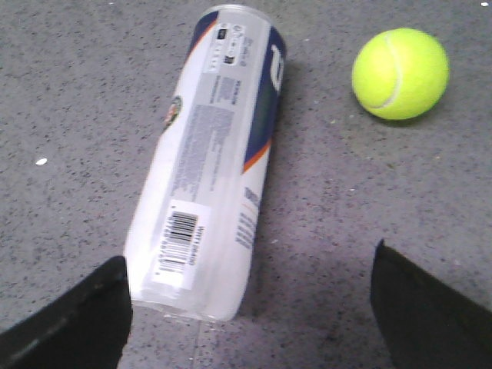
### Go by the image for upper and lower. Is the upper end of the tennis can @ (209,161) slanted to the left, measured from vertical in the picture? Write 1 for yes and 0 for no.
0

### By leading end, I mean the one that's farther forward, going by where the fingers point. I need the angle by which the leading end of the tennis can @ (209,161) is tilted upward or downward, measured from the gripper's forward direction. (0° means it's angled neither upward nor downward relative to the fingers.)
44° upward

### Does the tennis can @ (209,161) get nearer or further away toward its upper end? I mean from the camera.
Further away

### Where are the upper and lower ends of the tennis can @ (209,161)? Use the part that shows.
(245,6) and (172,314)

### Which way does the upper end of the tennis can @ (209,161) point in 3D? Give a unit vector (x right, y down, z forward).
(0.17, -0.90, 0.40)

